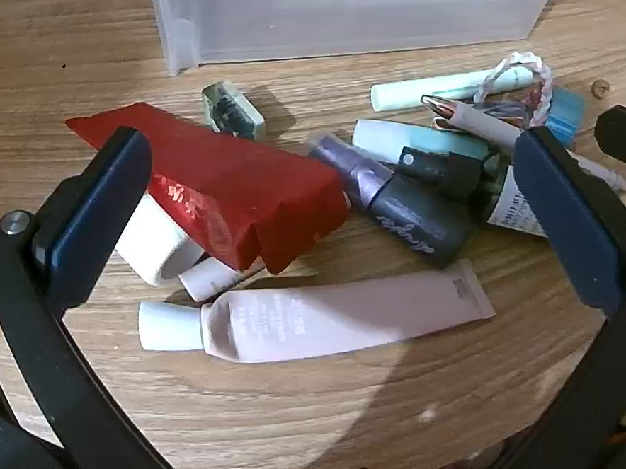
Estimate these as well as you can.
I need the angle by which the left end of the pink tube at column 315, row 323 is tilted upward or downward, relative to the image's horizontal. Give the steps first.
Ends: left column 138, row 328; right column 487, row 285
Result: 7° down

